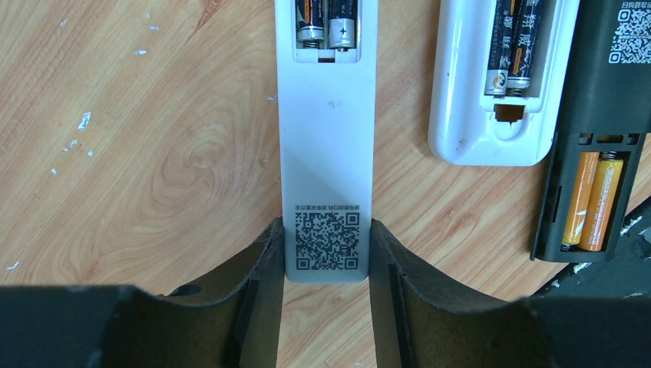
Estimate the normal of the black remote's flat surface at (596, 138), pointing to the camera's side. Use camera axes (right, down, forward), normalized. (-0.03, 0.30, -0.95)
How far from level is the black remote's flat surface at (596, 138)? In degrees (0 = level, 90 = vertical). 4 degrees
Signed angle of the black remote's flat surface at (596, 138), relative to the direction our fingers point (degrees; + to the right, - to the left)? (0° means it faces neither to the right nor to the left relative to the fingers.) -1
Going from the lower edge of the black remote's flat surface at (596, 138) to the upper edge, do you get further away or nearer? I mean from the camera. nearer
